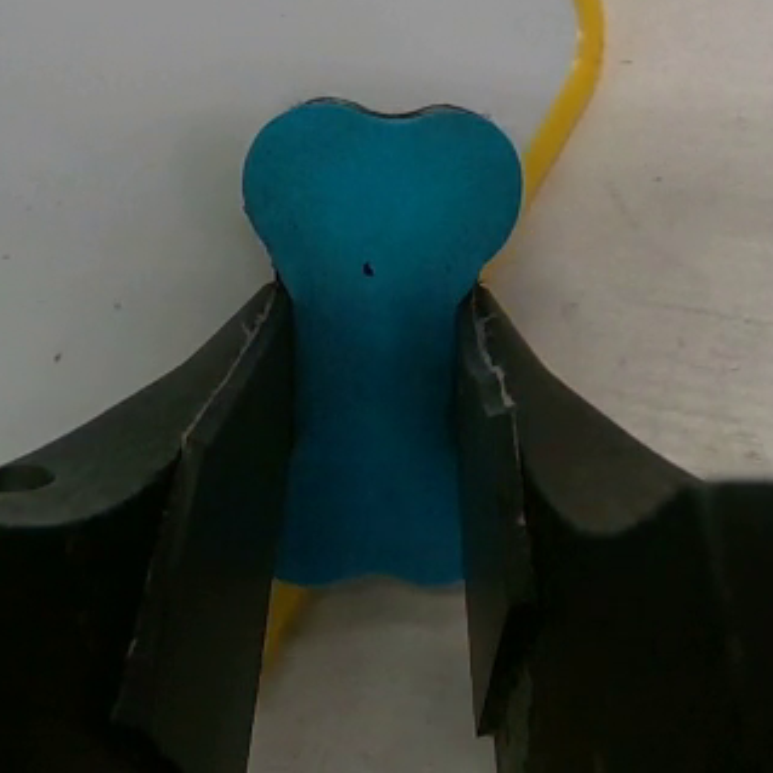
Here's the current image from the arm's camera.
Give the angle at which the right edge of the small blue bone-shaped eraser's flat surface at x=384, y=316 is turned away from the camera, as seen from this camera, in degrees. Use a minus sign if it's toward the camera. 1
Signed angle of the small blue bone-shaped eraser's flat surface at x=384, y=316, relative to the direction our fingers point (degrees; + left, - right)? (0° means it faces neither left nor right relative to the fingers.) -4
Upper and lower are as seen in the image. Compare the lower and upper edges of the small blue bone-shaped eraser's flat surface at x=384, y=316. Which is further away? Lower
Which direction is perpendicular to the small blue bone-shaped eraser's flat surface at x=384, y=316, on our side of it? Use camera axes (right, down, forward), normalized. x=0.02, y=0.44, z=-0.90
